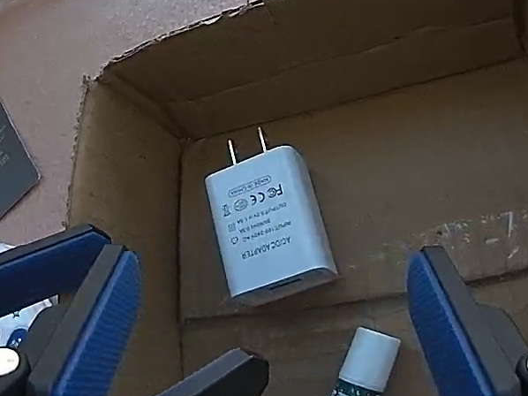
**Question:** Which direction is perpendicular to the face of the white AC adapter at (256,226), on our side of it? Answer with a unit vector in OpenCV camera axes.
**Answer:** (-0.32, -0.30, -0.90)

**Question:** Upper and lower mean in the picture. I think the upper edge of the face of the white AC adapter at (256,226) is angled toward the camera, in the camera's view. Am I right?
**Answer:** Nope.

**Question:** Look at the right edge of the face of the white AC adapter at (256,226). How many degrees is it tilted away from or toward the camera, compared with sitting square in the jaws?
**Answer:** 18° toward.

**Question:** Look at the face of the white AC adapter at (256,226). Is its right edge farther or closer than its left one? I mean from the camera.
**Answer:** Closer.

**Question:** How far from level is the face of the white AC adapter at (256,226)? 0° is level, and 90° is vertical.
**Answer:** 4°.

